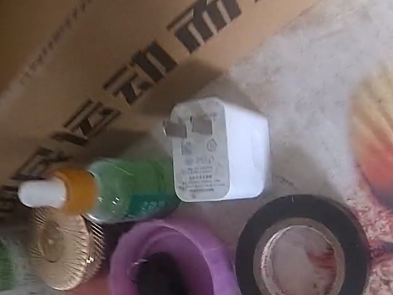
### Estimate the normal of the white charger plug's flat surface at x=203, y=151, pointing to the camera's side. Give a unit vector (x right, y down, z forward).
x=-0.49, y=-0.02, z=-0.87

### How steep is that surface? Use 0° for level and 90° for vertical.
3 degrees

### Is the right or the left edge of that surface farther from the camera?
left

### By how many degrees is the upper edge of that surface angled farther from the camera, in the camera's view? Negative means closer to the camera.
1

